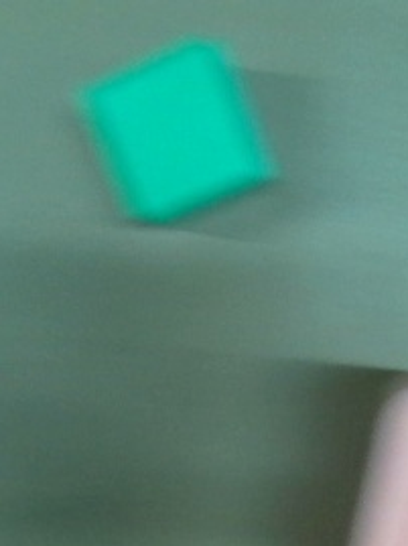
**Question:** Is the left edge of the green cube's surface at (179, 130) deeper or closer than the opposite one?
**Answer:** Deeper.

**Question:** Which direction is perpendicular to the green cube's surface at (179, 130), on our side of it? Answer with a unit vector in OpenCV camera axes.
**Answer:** (-0.20, 0.09, -0.98)

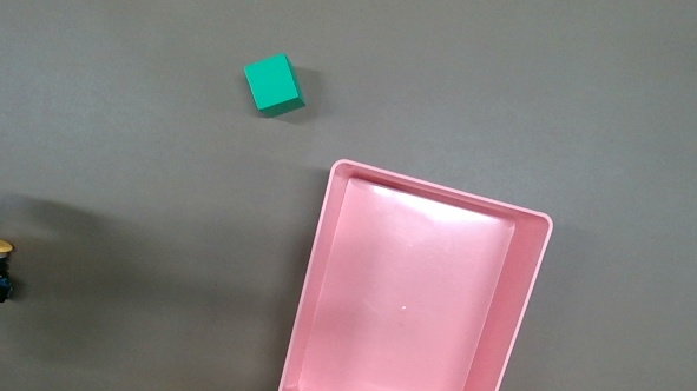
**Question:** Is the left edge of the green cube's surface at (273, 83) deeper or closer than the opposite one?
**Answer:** Deeper.

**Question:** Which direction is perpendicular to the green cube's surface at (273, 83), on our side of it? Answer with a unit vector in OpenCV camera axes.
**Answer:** (-0.14, 0.05, -0.99)

